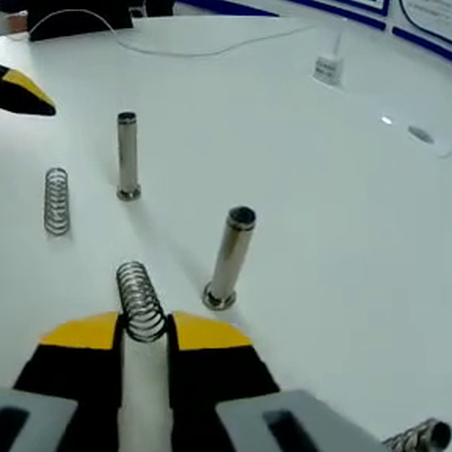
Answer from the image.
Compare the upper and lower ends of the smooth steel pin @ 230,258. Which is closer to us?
The upper end
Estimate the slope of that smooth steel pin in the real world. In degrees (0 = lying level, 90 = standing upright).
89°
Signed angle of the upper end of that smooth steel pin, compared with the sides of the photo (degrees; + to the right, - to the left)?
17
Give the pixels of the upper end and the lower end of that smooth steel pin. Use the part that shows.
244,206 and 213,310
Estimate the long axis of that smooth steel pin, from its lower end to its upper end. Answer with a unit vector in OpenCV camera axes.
(0.16, -0.69, -0.70)
